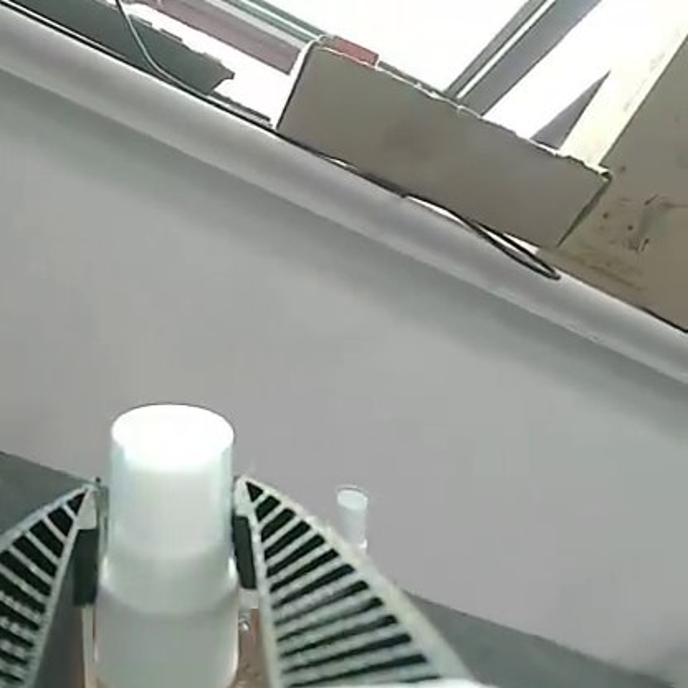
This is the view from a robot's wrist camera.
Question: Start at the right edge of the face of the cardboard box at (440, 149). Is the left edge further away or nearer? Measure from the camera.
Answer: Nearer

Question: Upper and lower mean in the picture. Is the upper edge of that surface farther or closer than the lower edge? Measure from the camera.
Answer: Closer

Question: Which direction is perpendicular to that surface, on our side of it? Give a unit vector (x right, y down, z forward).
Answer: [0.11, 0.41, -0.90]

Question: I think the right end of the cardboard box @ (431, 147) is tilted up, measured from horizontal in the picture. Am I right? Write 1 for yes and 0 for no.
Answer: 0

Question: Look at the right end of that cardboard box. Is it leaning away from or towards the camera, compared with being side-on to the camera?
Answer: Away from the camera

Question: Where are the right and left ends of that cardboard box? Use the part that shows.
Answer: (583, 218) and (289, 81)

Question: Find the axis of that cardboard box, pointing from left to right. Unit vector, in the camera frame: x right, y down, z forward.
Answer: [0.87, 0.39, 0.29]

